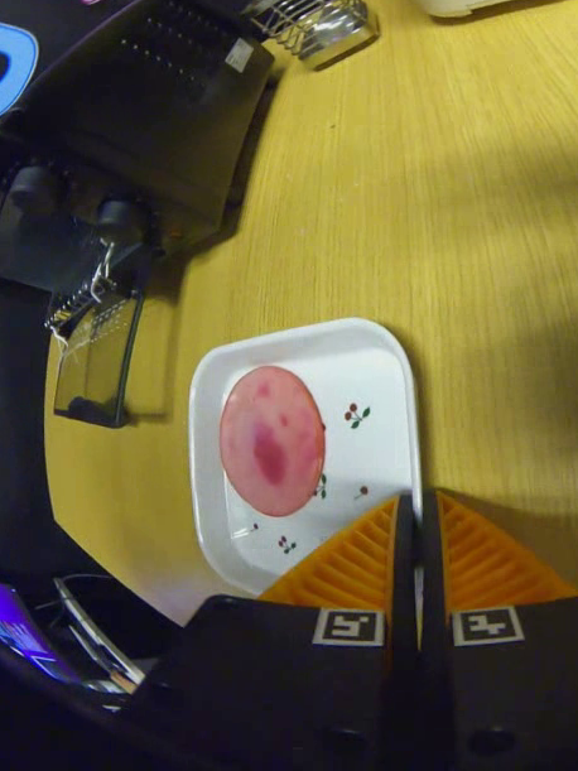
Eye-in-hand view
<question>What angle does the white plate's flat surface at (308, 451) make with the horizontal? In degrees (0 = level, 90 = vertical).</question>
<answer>3°</answer>
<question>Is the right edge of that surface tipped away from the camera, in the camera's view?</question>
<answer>no</answer>
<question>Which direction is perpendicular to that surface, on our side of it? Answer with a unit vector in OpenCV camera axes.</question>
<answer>(-0.69, -0.08, -0.72)</answer>
